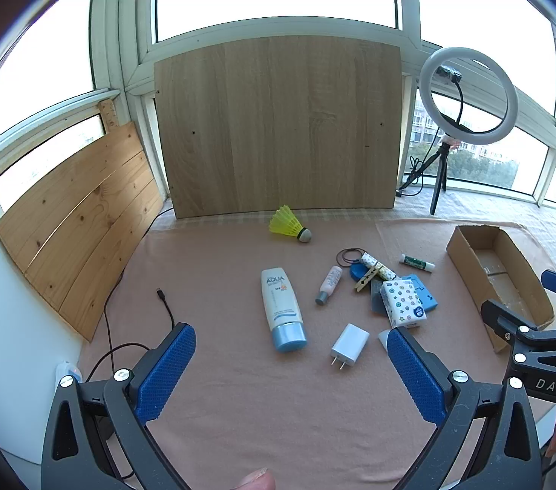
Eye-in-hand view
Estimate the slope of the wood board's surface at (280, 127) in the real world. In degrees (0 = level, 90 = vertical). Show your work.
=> Normal (right, down, forward): (-0.04, 0.51, -0.86)
Up: (-0.08, -0.74, -0.66)
Result: 79 deg
